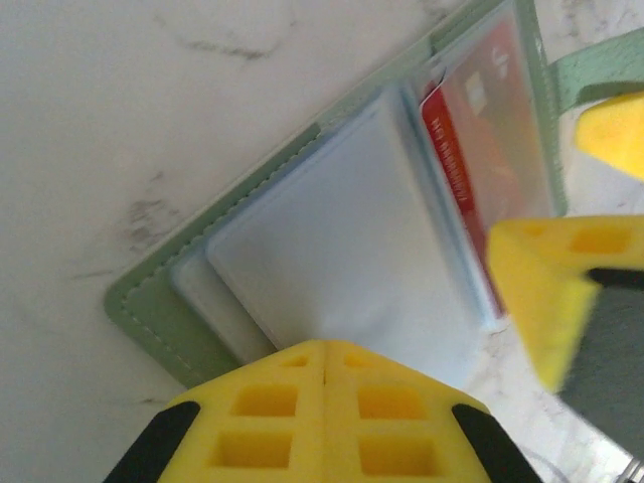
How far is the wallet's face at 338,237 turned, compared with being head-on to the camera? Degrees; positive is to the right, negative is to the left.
35
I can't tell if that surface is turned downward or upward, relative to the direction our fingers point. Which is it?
Up
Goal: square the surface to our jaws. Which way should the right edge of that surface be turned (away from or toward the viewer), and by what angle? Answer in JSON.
{"turn": "toward", "degrees": 33}
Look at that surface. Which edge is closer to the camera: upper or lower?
Upper
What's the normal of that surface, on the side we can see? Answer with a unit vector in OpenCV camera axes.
x=0.54, y=0.13, z=-0.83
